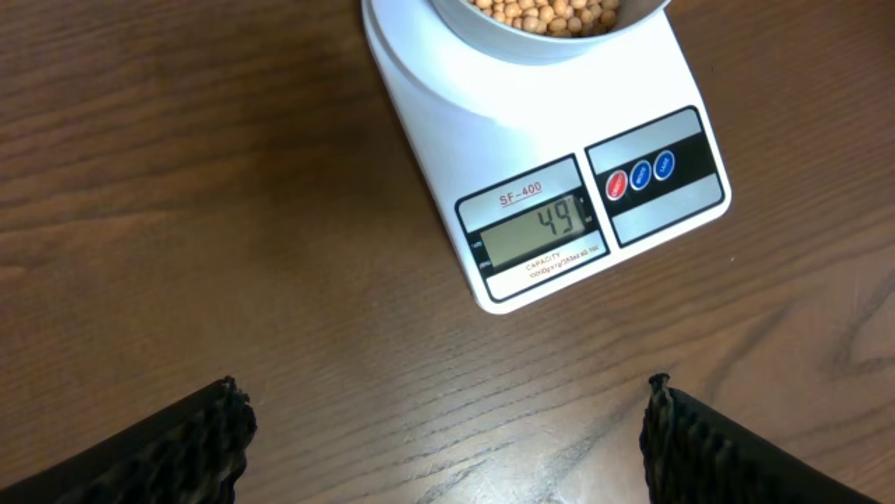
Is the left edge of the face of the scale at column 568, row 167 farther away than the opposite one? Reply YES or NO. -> NO
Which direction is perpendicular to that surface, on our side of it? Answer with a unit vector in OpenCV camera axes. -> (0.15, 0.03, -0.99)
